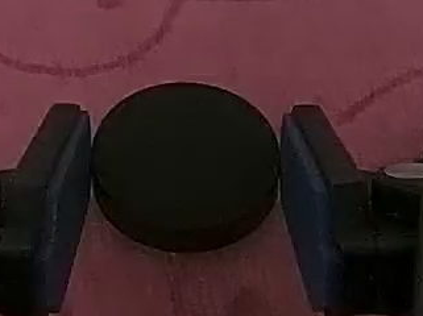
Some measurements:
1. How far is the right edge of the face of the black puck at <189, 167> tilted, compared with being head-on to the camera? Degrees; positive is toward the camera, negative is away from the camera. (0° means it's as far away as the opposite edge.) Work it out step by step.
Normal (right, down, forward): x=0.10, y=-0.37, z=-0.92
Result: -5
